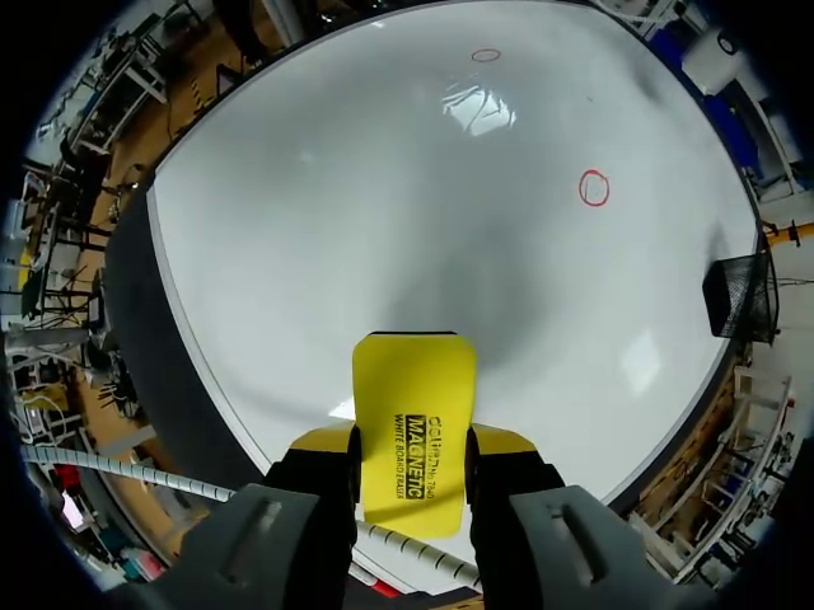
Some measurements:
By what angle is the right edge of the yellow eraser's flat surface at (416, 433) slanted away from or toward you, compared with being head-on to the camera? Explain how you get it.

Normal (right, down, forward): x=-0.06, y=-0.06, z=-1.00
Result: toward me by 2°

